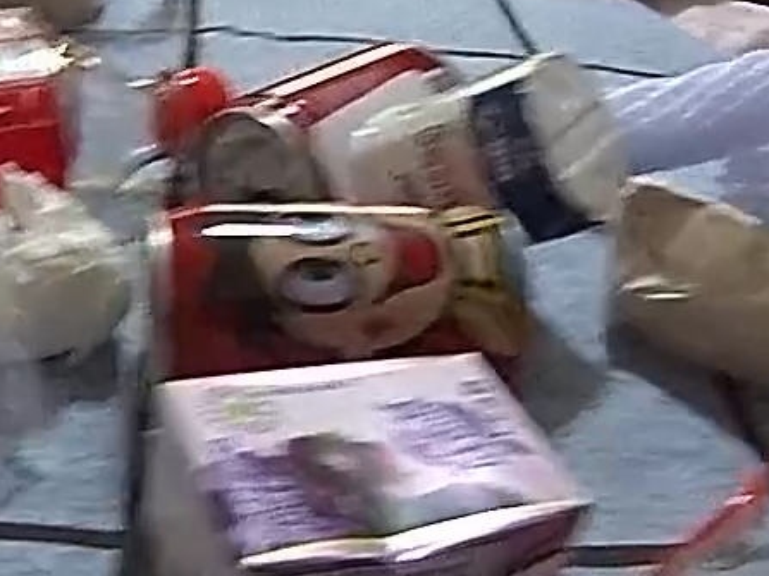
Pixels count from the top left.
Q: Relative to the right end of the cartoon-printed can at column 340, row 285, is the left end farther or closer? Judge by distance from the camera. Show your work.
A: Ends: left column 150, row 292; right column 530, row 279
Axis, right to left (right, down, forward): (-0.96, 0.03, -0.28)
Result: Closer.
